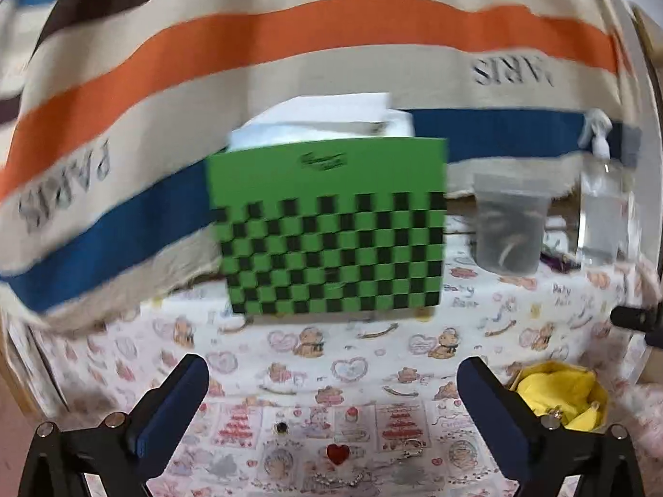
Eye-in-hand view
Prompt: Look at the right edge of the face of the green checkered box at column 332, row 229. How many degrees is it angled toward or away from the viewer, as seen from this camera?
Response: 1 deg toward the viewer.

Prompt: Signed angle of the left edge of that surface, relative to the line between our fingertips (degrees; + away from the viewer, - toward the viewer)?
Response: 2

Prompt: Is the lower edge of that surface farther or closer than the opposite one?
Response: Farther.

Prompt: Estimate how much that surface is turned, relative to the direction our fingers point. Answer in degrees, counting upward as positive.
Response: -6

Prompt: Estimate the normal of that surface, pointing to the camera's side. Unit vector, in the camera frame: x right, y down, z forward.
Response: [-0.02, 0.30, -0.95]

